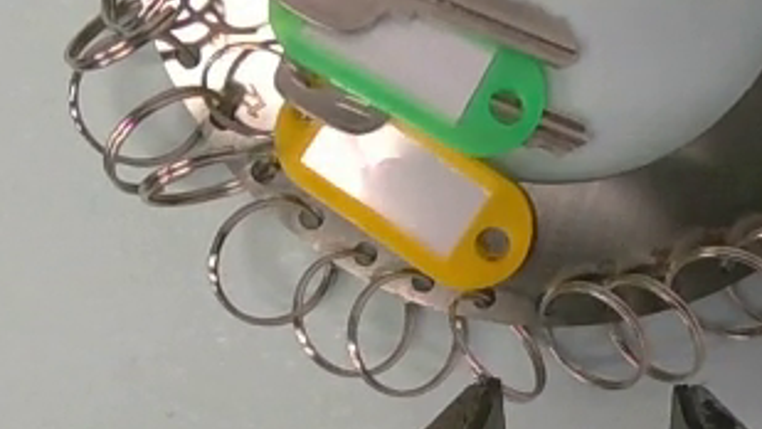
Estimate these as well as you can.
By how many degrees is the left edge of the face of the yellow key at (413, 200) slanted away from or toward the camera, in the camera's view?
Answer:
6 degrees away
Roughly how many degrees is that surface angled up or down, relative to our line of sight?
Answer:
6 degrees down
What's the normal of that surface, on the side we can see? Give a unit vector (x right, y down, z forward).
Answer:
(-0.14, 0.12, -0.98)
